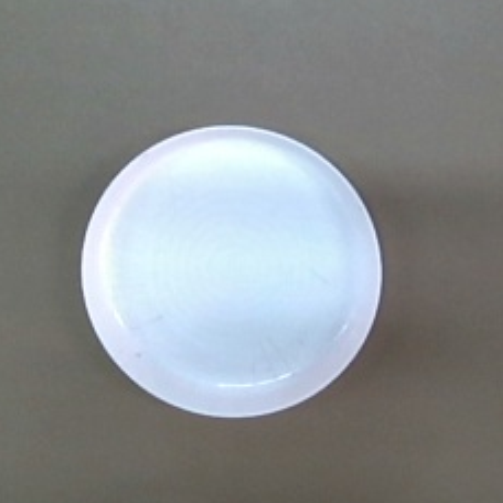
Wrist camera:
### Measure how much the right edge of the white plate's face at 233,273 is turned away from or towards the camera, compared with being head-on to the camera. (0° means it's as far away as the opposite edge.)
4° towards the camera

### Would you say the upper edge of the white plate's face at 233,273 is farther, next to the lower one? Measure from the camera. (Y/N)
N

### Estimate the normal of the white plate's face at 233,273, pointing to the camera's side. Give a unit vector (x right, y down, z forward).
(-0.05, 0.21, -0.98)

